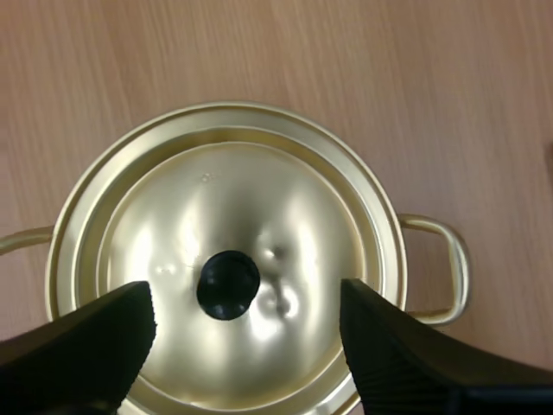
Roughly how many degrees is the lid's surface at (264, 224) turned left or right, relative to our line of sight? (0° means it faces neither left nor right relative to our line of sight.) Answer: Right by 2°.
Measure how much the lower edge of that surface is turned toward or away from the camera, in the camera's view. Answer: Toward the camera by 1°.
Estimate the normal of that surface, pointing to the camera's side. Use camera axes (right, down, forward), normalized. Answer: [0.07, -0.06, -1.00]
